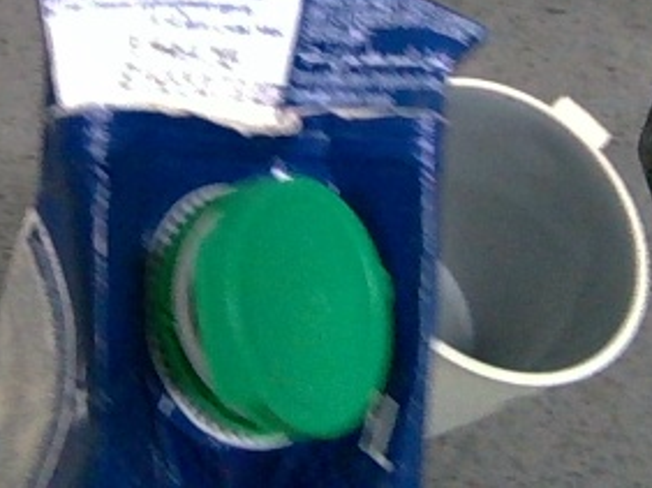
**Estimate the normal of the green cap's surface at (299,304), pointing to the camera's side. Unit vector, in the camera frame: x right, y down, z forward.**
[0.64, -0.17, -0.75]

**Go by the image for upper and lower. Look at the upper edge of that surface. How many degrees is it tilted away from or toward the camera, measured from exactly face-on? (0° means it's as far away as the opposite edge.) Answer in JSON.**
{"direction": "away", "degrees": 9}

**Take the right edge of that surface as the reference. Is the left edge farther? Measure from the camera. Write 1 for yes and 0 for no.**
0

